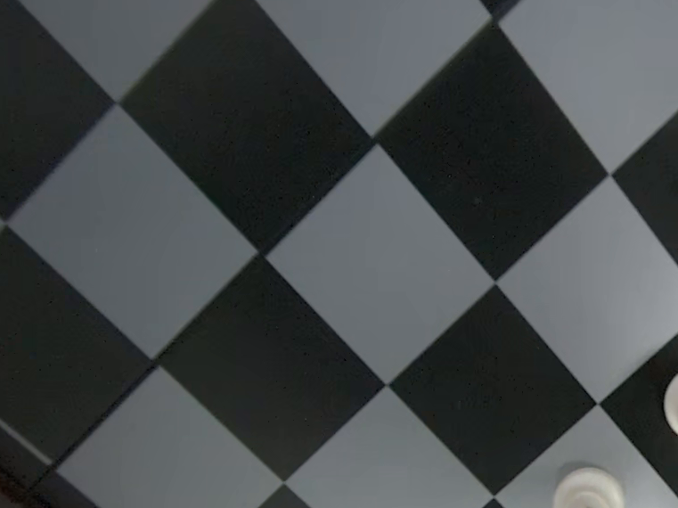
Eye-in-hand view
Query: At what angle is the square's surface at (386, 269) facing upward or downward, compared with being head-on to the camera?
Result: 3° downward
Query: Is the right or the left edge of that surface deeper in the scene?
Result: the left edge
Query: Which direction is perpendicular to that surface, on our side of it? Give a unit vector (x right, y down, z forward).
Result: (-0.43, 0.03, -0.90)
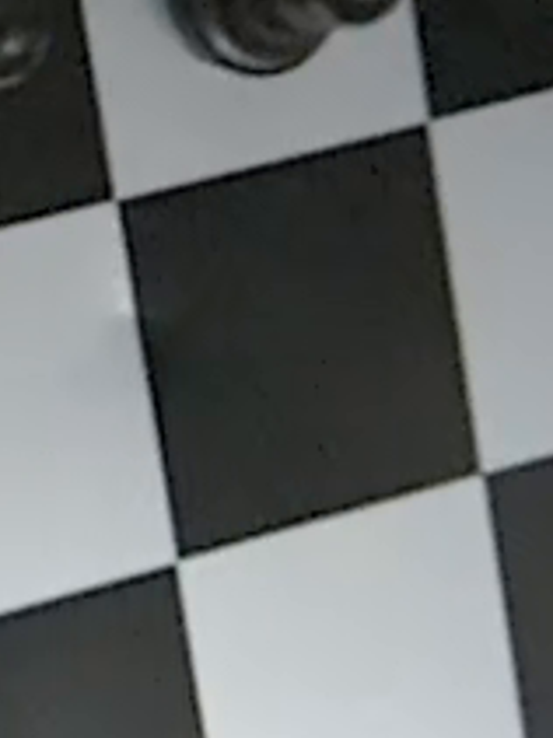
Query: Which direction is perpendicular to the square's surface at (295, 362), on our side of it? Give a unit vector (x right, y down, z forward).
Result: (0.46, 0.12, -0.88)
